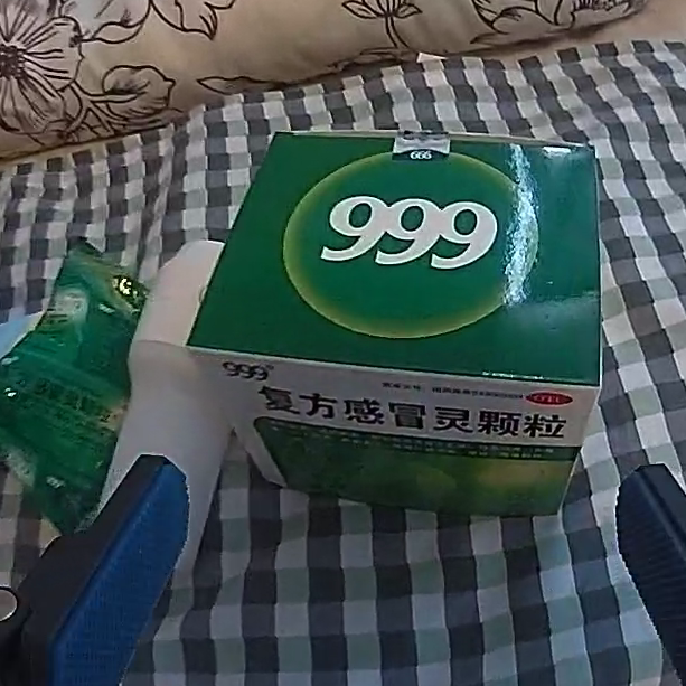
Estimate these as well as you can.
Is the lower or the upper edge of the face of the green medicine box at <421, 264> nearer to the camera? The lower edge
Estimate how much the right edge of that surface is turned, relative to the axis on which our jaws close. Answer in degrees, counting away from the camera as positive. -5
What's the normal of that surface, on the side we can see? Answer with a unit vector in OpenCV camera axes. x=-0.15, y=-0.54, z=-0.83
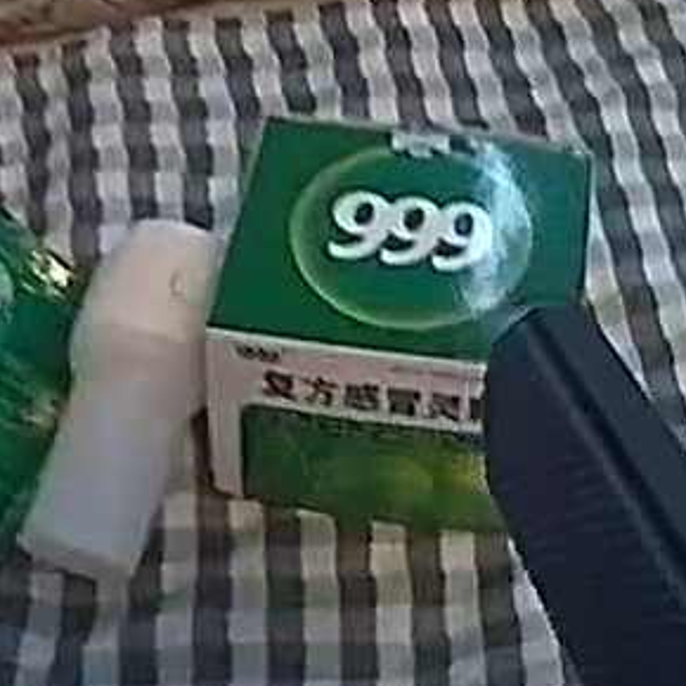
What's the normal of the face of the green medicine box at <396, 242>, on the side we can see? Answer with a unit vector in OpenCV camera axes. x=0.02, y=-0.57, z=-0.82
